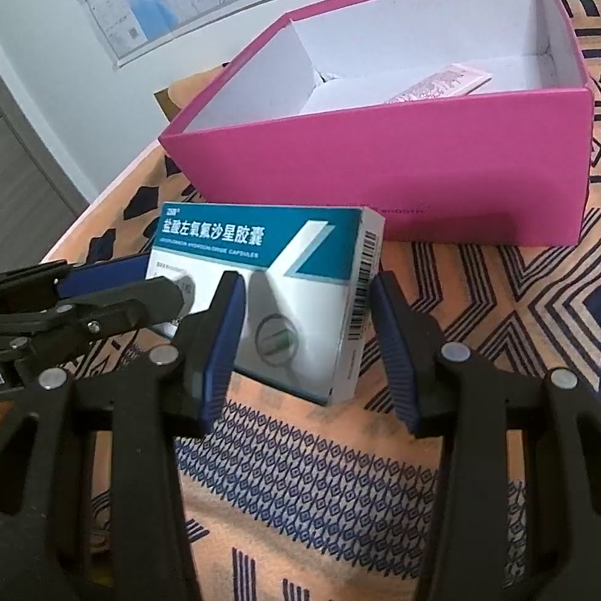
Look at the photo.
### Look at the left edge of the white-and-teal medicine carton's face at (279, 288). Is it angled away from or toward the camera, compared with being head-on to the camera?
Away

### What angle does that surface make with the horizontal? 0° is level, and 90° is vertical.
29 degrees

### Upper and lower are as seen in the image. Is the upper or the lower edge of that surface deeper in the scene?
Upper

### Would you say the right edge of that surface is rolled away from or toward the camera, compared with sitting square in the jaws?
Toward

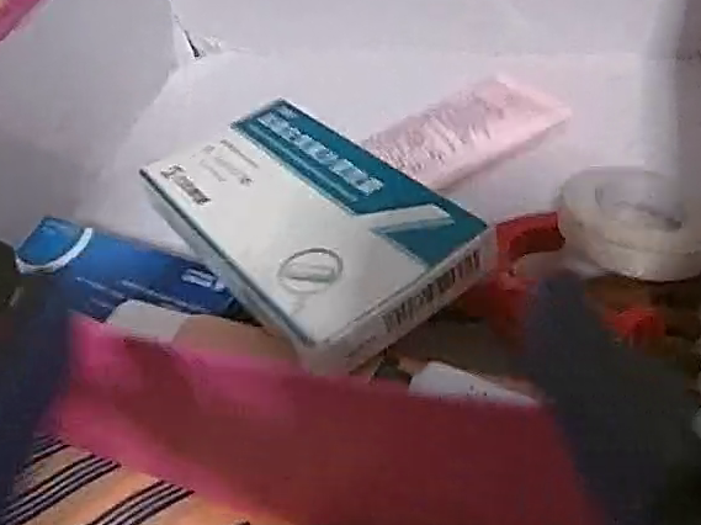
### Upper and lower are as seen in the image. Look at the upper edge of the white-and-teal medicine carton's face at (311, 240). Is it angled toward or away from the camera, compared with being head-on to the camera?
Away

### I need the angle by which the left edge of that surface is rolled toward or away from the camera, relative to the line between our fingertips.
Away by 12 degrees

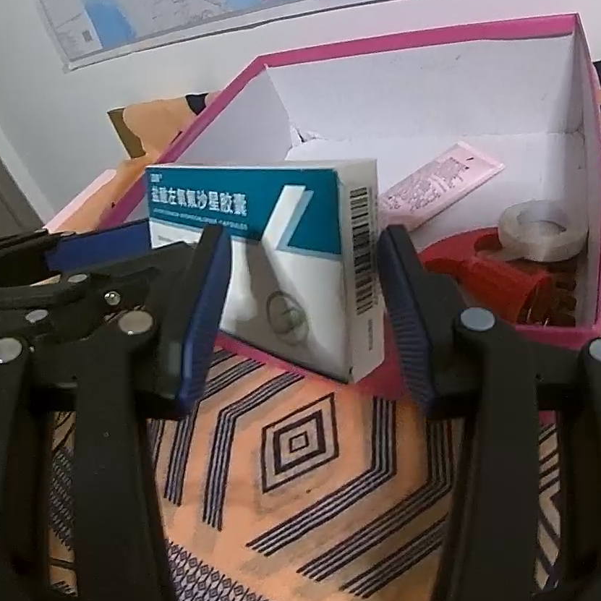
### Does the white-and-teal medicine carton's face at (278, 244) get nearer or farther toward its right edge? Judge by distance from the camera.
Nearer

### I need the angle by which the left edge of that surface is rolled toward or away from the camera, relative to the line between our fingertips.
Away by 42 degrees

